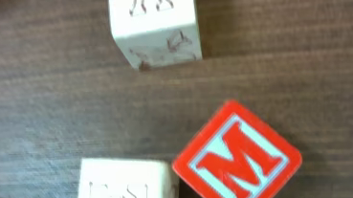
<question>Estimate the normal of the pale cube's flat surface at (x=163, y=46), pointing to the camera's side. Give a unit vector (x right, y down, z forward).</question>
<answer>x=0.11, y=0.94, z=-0.32</answer>
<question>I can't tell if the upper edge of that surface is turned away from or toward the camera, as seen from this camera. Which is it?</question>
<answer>Toward.</answer>
